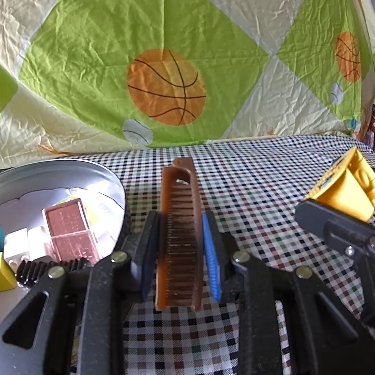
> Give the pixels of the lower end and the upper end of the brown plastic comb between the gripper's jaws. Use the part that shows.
column 182, row 311 and column 179, row 157
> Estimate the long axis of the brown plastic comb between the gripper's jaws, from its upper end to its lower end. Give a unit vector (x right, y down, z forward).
[0.03, 0.90, -0.44]
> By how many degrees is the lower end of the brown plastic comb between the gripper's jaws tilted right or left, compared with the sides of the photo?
1 degree right.
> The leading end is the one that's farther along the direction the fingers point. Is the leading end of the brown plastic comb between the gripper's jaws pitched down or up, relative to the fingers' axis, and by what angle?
42 degrees up.
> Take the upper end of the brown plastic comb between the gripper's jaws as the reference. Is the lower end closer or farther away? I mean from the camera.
Closer.
